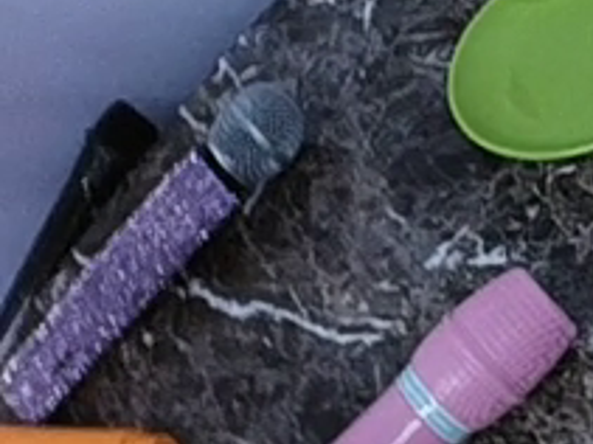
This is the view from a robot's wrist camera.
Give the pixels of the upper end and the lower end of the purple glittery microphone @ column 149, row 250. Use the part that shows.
column 291, row 97 and column 15, row 415
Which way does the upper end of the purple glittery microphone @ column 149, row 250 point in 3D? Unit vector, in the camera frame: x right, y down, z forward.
x=0.70, y=-0.71, z=-0.11
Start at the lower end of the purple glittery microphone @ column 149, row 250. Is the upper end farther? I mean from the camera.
no
